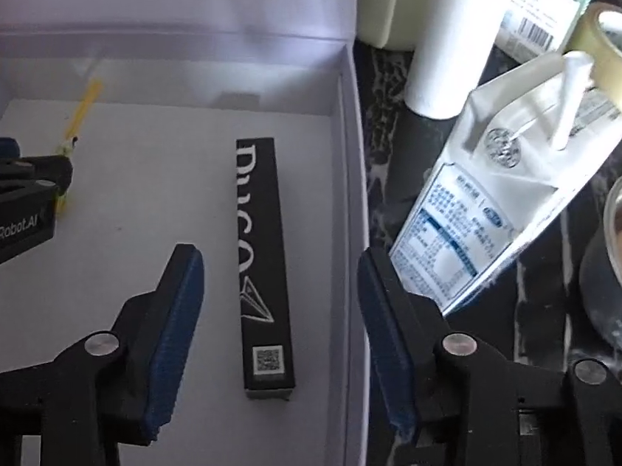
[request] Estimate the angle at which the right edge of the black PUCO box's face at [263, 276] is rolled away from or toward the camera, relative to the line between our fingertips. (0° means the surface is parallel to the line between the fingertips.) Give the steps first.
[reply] Normal (right, down, forward): (0.03, -0.47, -0.88)
Line between the fingertips: (1.00, 0.00, 0.07)
Result: toward by 2°
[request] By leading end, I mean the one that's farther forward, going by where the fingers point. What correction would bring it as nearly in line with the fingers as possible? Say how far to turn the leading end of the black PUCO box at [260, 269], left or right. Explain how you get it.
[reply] Ends: upper [254, 139]; lower [268, 398]
Axis, lower to upper (right, down, forward): (-0.11, -0.88, 0.46)
Fingers: (-0.07, -0.45, 0.89)
Result: turn it right by 5°
